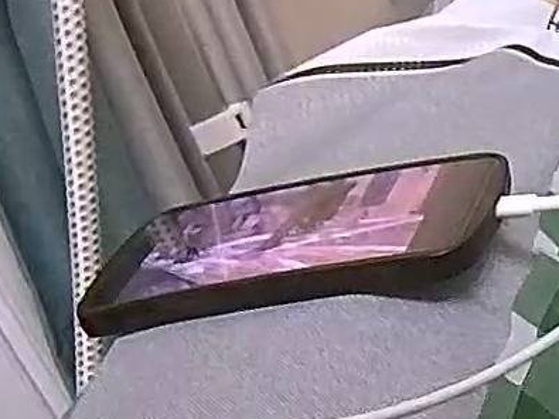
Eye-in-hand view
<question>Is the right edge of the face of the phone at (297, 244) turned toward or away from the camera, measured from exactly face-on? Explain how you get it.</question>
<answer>Normal (right, down, forward): (-0.31, -0.87, -0.39)
Result: Toward</answer>
